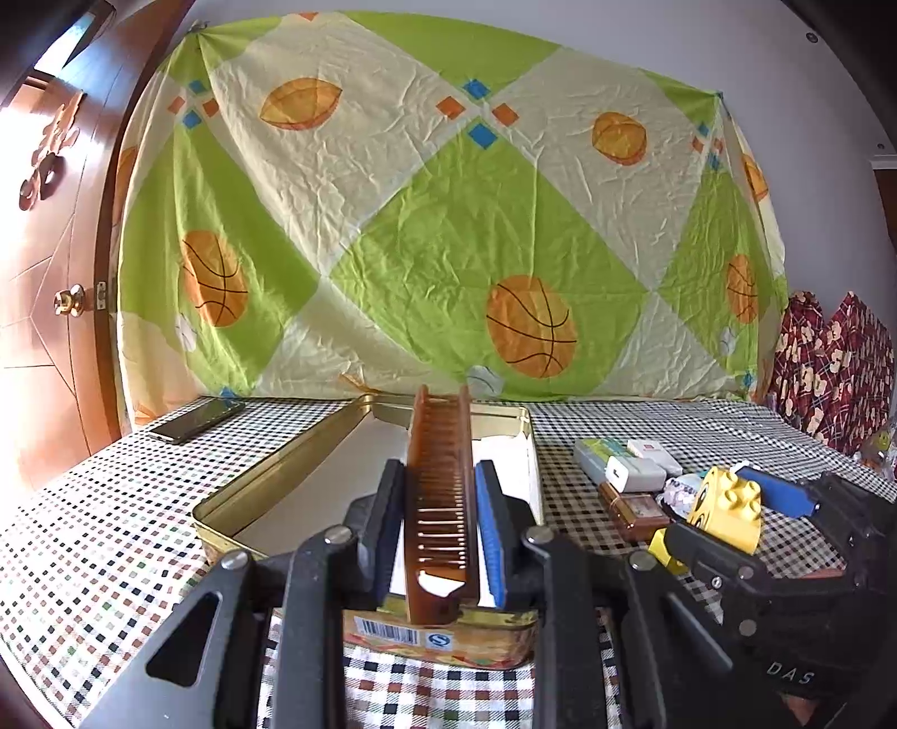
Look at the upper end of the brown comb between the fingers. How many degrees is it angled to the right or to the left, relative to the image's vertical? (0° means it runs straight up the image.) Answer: 0°.
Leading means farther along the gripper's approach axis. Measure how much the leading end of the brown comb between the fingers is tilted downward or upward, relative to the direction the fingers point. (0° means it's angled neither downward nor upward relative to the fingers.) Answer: 29° upward.
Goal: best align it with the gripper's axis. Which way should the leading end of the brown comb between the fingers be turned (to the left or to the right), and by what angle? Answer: Turn it 1° to the left.
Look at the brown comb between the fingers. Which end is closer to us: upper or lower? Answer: The lower end.
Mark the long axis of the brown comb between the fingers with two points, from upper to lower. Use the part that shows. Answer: (443, 385) and (441, 625)
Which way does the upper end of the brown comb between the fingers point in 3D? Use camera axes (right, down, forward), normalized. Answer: [-0.01, -0.65, 0.76]
